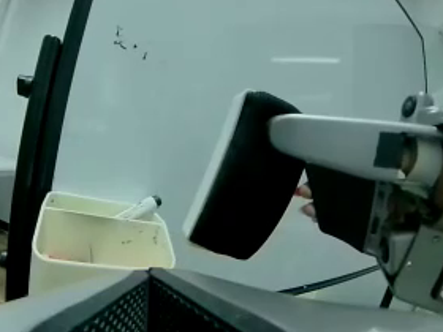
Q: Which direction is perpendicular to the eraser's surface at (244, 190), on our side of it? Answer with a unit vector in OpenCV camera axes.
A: x=0.27, y=0.16, z=-0.95
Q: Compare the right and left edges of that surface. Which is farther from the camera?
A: right
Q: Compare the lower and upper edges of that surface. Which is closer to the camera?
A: upper
